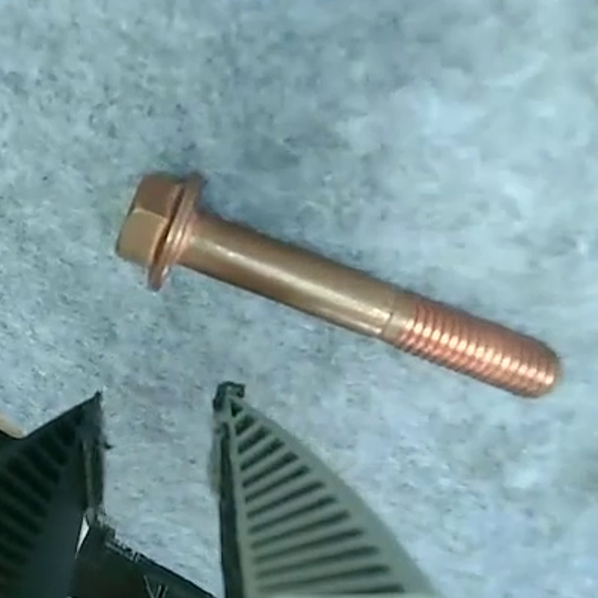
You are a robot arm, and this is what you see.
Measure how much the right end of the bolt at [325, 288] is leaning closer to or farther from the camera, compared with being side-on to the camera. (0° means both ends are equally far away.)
11 deg farther
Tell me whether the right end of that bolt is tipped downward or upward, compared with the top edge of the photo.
Down
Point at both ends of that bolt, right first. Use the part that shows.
[559, 379] and [127, 211]
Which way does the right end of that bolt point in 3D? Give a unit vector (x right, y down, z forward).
(0.92, 0.37, 0.14)
